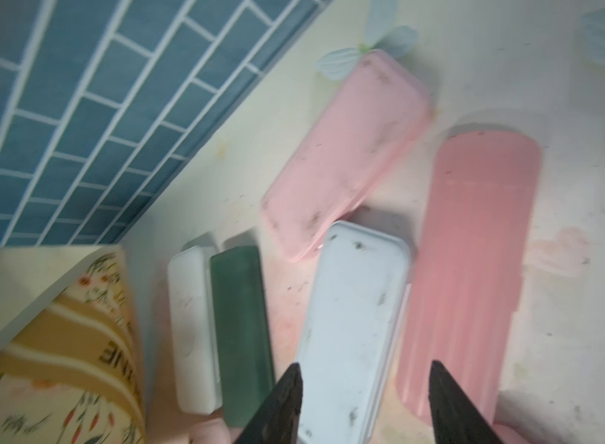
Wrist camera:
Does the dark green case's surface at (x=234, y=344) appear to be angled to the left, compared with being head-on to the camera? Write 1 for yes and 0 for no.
1

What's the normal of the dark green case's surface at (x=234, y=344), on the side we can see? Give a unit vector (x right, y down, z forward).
(-0.62, -0.09, -0.78)

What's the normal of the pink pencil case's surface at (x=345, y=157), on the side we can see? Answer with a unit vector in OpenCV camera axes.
(-0.63, -0.08, -0.77)

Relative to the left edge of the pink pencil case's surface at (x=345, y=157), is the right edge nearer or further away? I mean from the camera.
nearer

